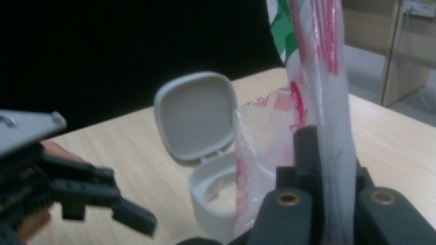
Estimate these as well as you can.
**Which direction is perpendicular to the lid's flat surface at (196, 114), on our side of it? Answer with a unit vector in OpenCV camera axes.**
(0.52, 0.36, -0.77)

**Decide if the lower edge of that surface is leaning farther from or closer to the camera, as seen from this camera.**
farther from the camera

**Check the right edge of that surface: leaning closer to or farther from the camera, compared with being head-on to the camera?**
farther from the camera

